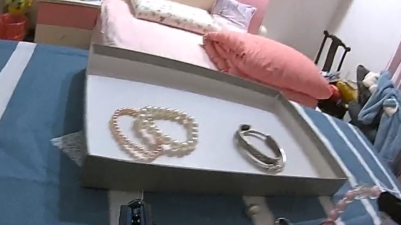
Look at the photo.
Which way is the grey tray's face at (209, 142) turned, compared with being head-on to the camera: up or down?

up

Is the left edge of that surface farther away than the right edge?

no

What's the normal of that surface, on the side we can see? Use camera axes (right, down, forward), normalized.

[0.40, -0.79, -0.47]

